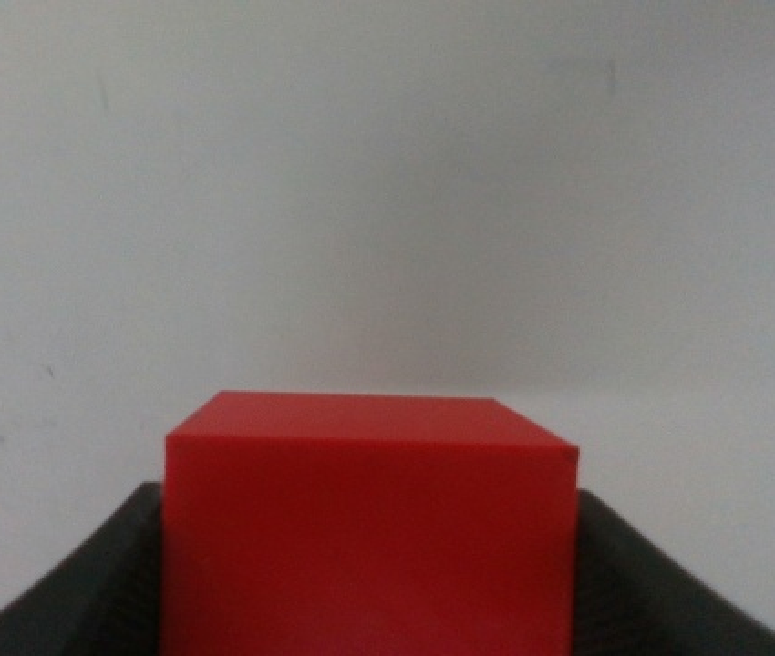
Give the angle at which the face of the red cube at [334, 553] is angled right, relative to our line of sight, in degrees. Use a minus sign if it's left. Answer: 1
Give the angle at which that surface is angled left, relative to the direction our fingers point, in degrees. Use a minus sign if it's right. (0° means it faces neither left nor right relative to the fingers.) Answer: 0
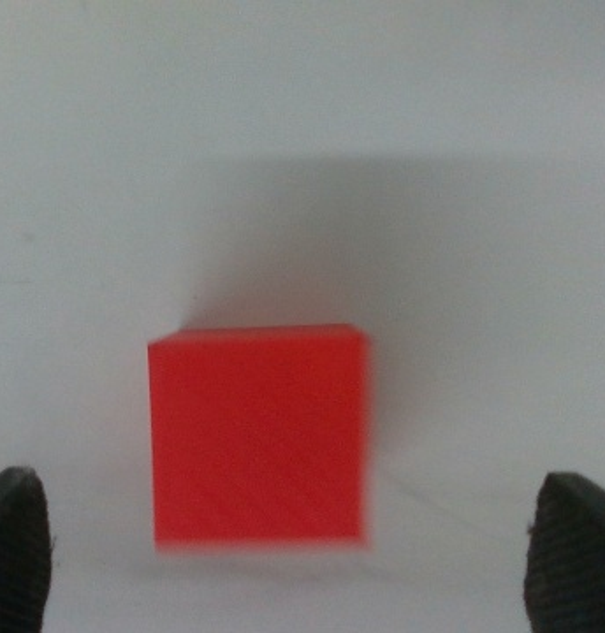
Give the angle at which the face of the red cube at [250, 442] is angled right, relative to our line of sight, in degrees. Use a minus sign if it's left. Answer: 1
